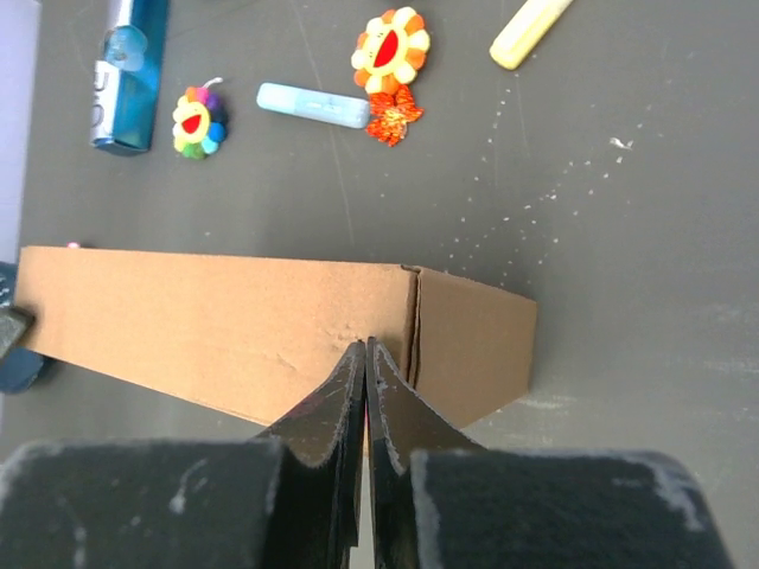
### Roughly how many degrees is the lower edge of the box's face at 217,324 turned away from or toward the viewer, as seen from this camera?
toward the viewer by 5°

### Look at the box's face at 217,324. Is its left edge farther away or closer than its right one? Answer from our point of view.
farther away

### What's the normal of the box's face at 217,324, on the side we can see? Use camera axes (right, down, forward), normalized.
x=-0.49, y=-0.12, z=-0.86

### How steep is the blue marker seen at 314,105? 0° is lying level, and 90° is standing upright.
3°

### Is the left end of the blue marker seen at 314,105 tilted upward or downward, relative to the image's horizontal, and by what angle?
upward by 10°

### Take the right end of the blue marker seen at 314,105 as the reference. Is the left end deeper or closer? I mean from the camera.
deeper

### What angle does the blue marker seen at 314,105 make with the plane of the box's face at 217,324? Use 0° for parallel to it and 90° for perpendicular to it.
4°

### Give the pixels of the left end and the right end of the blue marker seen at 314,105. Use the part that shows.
257,95 and 369,116

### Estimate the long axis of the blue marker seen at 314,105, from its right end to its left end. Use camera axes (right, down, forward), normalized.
x=-0.83, y=-0.32, z=0.45

